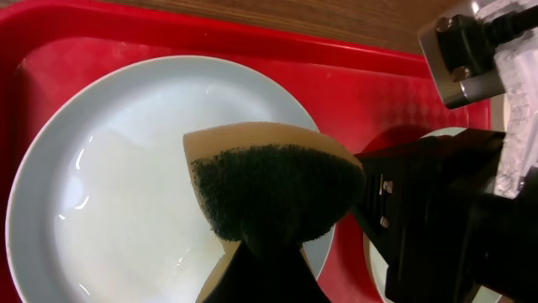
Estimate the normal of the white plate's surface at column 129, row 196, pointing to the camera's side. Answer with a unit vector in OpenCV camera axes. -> x=0.41, y=0.02, z=-0.91
